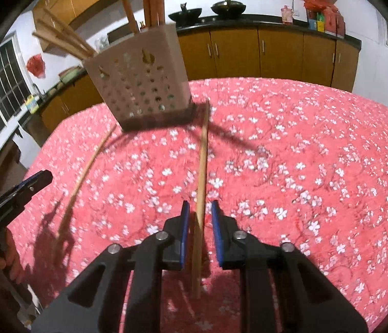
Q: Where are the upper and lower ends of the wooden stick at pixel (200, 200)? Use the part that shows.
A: (206, 100) and (194, 298)
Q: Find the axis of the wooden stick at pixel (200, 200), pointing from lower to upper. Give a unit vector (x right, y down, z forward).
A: [0.08, -0.79, 0.61]
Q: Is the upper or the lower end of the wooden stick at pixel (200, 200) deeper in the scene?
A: upper
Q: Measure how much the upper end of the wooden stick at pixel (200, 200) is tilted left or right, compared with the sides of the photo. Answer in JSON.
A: {"direction": "right", "degrees": 3}
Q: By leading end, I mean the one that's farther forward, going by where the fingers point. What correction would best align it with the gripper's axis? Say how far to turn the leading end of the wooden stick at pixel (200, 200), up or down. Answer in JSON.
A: {"turn": "down", "degrees": 37}
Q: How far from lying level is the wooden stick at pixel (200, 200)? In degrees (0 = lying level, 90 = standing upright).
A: 0 degrees
